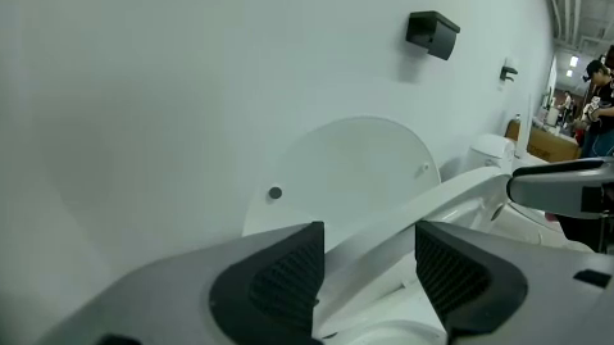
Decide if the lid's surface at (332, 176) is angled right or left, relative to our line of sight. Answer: right
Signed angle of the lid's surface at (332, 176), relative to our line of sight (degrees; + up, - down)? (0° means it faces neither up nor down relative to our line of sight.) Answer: -23
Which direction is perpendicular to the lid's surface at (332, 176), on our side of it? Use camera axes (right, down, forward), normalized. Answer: x=0.27, y=0.36, z=-0.90
